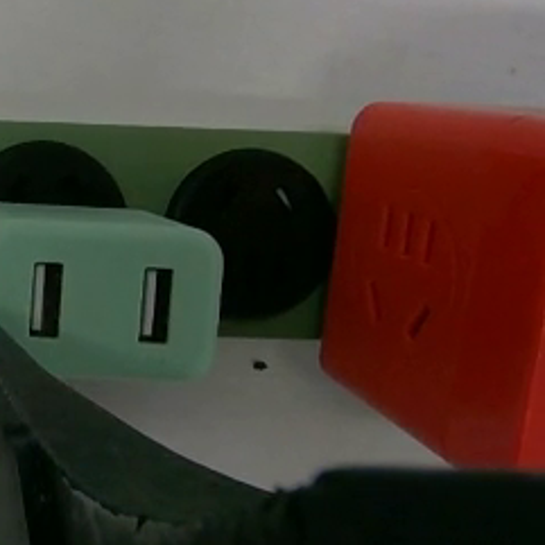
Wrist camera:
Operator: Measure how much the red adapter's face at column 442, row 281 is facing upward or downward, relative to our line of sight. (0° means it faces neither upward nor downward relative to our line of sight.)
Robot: 3° up
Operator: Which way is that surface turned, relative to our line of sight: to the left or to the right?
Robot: left
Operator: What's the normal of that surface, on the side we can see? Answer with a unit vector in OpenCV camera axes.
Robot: x=-0.89, y=-0.04, z=-0.45
